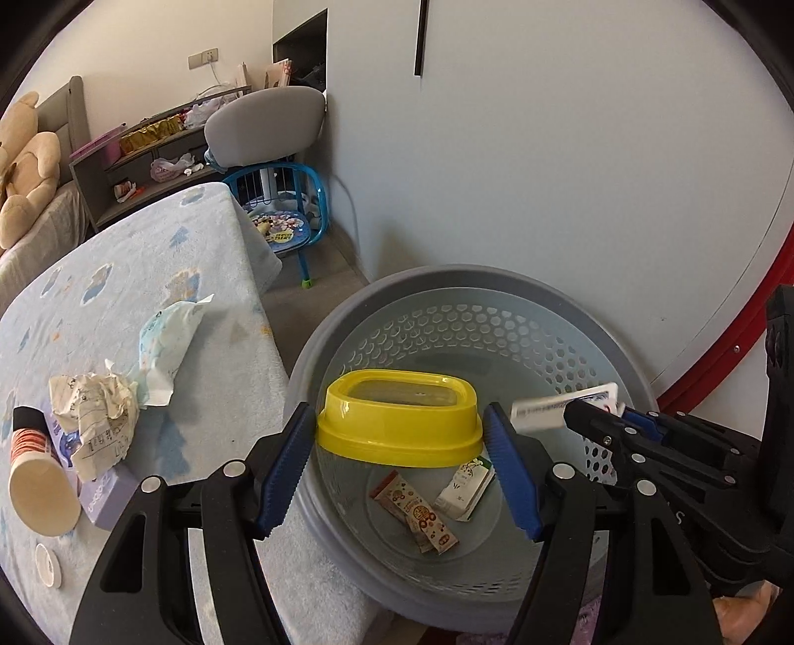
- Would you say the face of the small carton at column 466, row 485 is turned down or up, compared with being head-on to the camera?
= Up.
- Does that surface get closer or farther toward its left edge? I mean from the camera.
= Closer.
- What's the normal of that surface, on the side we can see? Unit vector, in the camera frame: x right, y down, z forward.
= x=0.08, y=-0.71, z=-0.70
